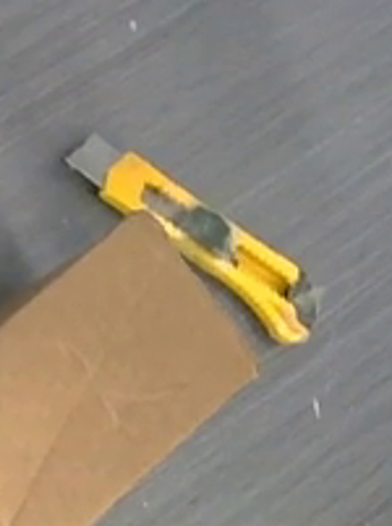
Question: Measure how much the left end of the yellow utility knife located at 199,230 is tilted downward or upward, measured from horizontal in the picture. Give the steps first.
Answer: Ends: left 81,141; right 323,323
Result: Up by 37°.

